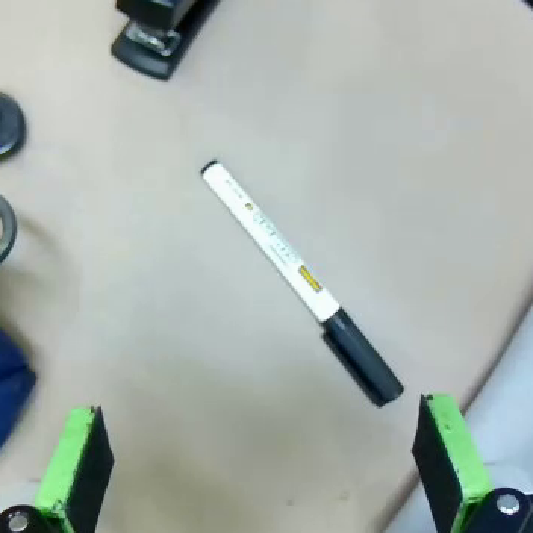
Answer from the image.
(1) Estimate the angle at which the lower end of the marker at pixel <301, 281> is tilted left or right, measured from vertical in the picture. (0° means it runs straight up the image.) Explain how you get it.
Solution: Ends: lower <393, 400>; upper <208, 164>
Result: 38 deg right
